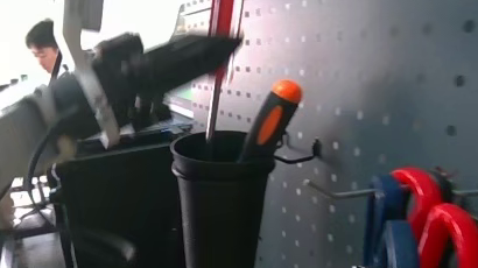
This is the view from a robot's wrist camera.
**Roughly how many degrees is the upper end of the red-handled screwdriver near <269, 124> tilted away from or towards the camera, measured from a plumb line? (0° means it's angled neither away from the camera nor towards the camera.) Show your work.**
Ends: upper <293, 81>; lower <247, 165>
Axis, lower to upper (right, down, forward): x=0.45, y=-0.89, z=-0.10
Up: x=-0.08, y=-0.98, z=-0.18
Result: 5 deg away

